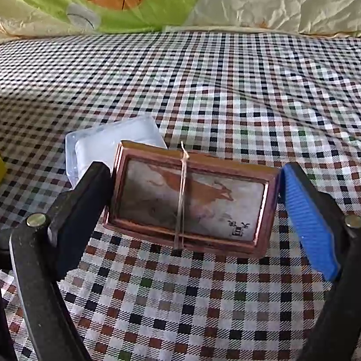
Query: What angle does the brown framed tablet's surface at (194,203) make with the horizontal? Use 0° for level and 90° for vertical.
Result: 39°
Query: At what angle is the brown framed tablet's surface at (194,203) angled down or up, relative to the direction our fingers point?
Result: 33° up
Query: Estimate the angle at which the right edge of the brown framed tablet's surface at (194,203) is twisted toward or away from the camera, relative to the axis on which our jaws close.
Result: 1° toward
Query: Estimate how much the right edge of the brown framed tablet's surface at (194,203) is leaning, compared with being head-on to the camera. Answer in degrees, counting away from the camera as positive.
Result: -1
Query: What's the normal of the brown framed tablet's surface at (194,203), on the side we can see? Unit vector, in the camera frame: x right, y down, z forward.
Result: x=-0.07, y=0.00, z=-1.00
